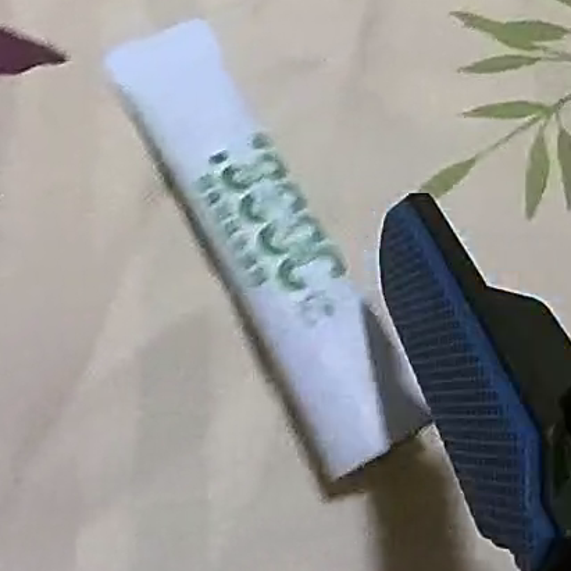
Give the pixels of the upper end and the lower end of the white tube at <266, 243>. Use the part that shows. <146, 30> and <385, 454>
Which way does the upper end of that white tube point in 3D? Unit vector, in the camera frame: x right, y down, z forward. x=-0.46, y=-0.82, z=0.33
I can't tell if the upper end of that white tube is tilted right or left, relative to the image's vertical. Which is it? Left.
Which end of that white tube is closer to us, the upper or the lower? Lower.
